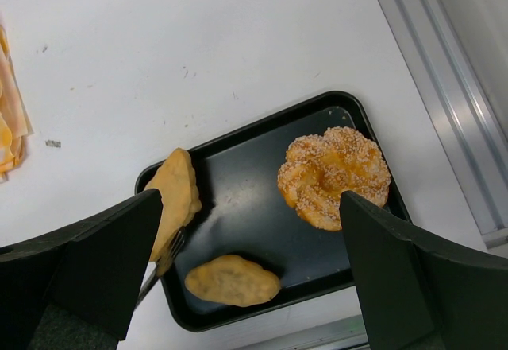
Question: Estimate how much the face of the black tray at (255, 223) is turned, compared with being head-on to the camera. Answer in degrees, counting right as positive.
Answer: -13

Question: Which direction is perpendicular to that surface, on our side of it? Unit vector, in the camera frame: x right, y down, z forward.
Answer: [-0.22, -0.01, -0.97]

